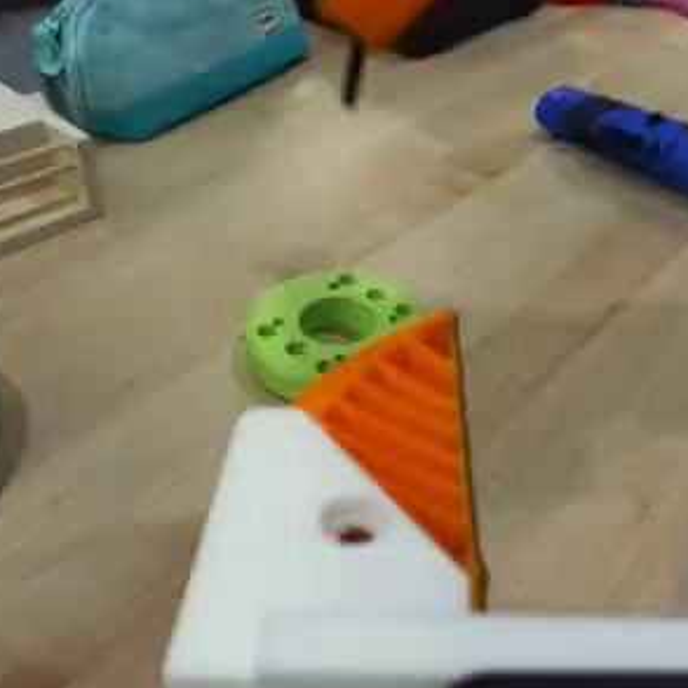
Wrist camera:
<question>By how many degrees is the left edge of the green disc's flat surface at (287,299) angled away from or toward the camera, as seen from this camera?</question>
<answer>Away by 3 degrees.</answer>
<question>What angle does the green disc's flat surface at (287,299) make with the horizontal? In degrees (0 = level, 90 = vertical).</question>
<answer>0 degrees.</answer>
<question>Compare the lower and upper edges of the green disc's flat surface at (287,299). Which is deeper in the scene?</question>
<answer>Upper.</answer>
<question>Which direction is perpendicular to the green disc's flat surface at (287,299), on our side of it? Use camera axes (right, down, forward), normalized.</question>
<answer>(0.01, -0.76, -0.65)</answer>
